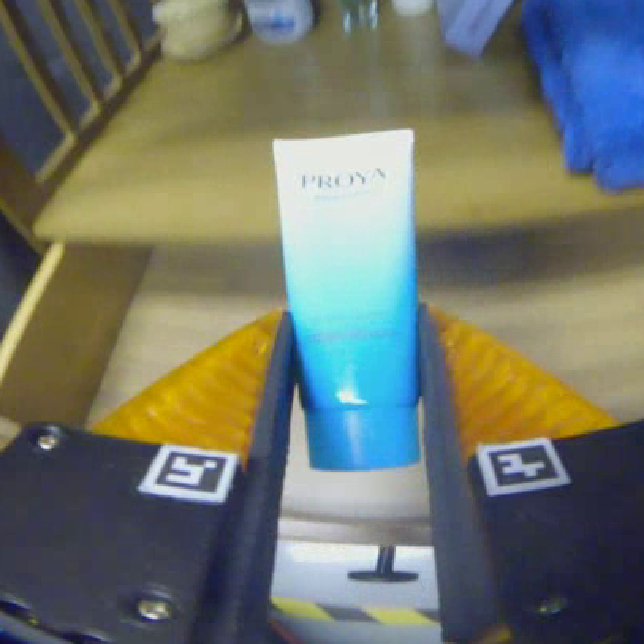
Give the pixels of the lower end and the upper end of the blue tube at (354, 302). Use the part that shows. (367, 469) and (342, 133)
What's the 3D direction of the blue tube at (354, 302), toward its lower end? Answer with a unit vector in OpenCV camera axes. (0.06, 0.99, 0.15)
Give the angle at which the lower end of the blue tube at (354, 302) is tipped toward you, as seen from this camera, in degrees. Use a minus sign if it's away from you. -7
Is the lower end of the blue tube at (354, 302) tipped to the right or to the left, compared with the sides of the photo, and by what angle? To the right by 4 degrees
